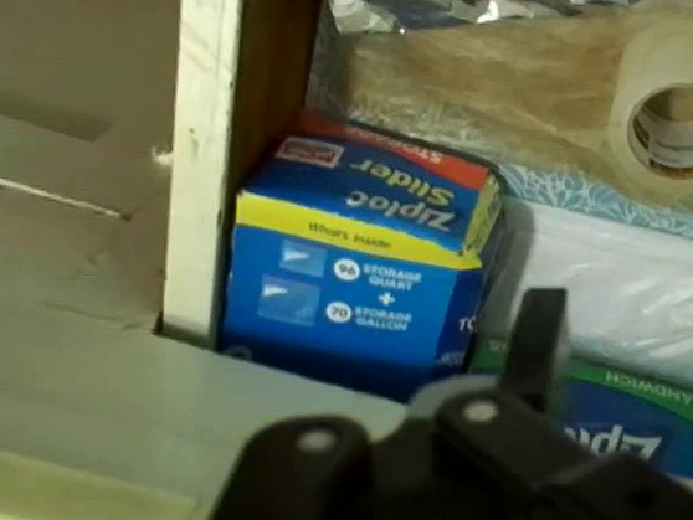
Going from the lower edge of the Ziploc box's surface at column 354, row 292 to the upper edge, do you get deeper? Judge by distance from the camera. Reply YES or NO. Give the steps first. Normal (right, down, forward): x=-0.18, y=0.53, z=-0.83
Result: NO
